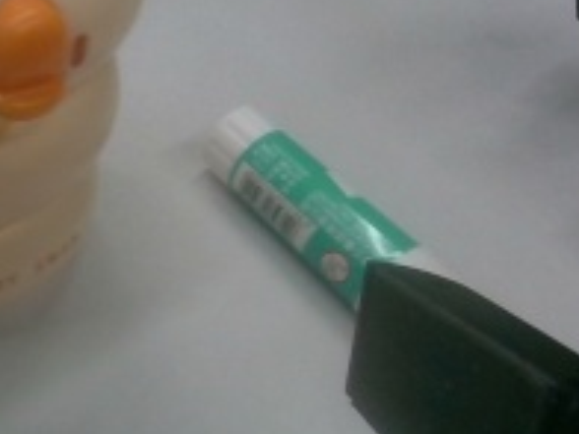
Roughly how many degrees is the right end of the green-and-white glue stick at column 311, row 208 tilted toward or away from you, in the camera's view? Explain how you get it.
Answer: Ends: right column 415, row 298; left column 216, row 126
Axis, left to right (right, down, forward): (0.69, 0.65, -0.32)
Result: 18 deg toward.
